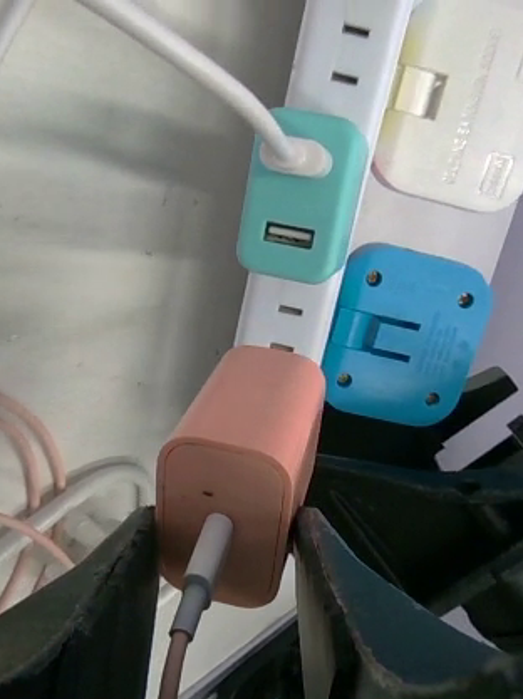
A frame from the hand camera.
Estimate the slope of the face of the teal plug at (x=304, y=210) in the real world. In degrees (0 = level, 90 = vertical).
59 deg.
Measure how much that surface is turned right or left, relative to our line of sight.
0 deg.
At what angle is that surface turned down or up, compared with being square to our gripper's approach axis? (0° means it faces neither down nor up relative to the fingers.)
27 deg up.
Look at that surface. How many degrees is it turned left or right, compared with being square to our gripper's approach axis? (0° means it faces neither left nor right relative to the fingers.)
5 deg left.
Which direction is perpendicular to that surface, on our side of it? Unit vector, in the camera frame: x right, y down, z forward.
x=-0.06, y=0.28, z=-0.96
